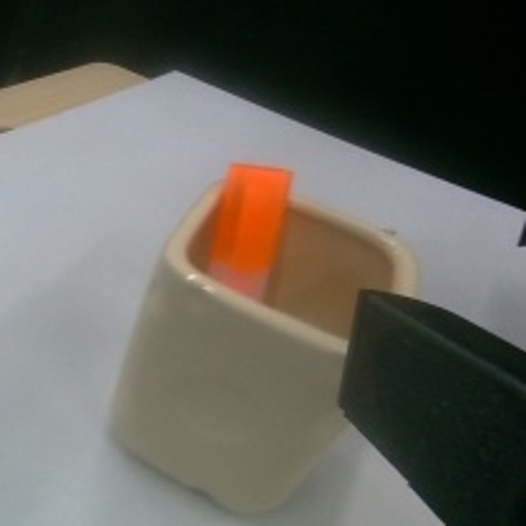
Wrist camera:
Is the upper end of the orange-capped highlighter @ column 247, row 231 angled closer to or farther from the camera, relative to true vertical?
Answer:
farther
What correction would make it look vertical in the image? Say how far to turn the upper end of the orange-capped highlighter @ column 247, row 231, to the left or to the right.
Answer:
turn it 11 degrees left
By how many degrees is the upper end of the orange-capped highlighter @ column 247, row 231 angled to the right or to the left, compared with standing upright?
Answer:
15 degrees left
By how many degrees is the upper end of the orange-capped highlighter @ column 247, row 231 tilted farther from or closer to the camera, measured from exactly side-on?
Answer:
6 degrees closer
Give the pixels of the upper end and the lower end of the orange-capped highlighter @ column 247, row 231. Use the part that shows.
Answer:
column 260, row 167 and column 236, row 293
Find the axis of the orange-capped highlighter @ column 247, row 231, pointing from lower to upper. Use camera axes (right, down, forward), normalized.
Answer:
[0.18, -0.97, -0.16]
